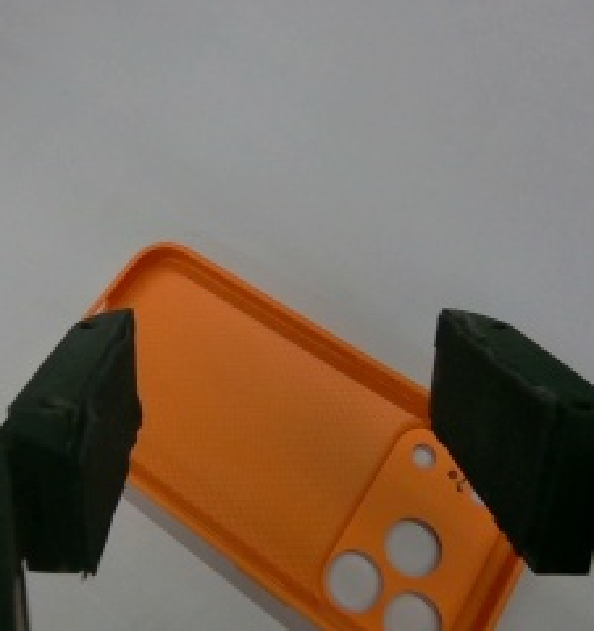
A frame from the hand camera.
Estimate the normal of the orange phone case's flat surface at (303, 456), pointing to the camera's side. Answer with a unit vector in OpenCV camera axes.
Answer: [0.05, -0.37, -0.93]
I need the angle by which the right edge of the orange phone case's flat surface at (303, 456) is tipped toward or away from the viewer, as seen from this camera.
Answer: 4° away
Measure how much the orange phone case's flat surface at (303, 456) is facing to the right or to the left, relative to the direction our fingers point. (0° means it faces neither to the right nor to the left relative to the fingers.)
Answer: 4° left
